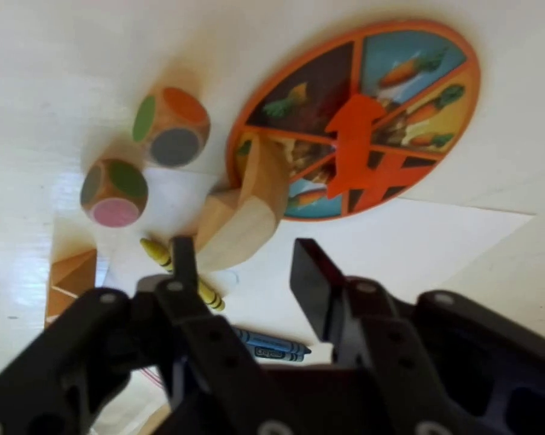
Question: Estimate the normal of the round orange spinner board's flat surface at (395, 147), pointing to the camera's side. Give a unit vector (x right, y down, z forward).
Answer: x=0.31, y=0.72, z=-0.62

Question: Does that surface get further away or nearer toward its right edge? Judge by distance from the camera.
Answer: Further away.

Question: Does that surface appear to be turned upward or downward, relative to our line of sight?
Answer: Down.

